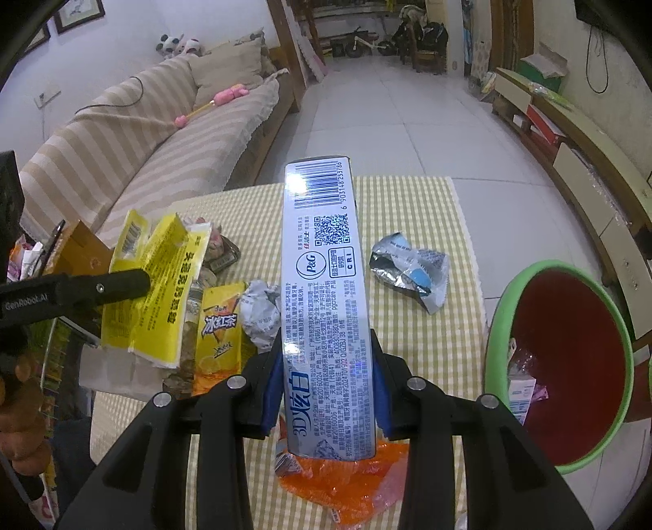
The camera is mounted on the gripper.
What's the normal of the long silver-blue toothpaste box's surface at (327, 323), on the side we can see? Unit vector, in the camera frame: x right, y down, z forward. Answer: (-0.15, -0.39, -0.91)
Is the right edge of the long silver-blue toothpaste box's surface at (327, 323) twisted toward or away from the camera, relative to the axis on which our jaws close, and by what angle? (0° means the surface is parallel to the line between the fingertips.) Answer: toward by 9°
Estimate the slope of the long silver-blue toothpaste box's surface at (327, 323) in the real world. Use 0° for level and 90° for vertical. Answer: 11°
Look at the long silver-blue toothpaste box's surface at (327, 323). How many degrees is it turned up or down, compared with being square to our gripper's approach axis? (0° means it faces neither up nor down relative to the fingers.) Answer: up by 36°
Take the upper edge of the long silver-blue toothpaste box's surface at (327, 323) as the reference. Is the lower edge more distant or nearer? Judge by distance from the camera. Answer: nearer
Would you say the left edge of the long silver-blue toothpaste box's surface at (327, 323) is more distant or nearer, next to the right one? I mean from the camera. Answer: more distant
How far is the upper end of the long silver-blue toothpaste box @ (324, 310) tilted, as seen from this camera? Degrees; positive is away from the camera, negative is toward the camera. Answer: 20
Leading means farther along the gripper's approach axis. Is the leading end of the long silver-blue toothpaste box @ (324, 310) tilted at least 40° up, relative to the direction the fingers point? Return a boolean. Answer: true
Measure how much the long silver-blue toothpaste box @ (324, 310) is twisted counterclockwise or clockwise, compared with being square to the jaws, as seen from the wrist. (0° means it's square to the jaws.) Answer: counterclockwise by 3°
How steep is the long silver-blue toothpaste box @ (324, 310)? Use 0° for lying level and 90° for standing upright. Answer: 10°
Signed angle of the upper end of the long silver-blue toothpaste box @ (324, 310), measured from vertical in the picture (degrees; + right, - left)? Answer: -3
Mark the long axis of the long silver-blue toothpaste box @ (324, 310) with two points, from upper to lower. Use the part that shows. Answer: (317, 156) and (331, 463)
